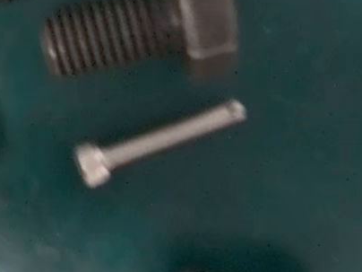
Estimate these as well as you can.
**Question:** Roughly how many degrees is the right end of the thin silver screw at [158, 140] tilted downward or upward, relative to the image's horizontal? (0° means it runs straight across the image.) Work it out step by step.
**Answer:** Ends: right [244, 108]; left [78, 170]
Result: 21° upward

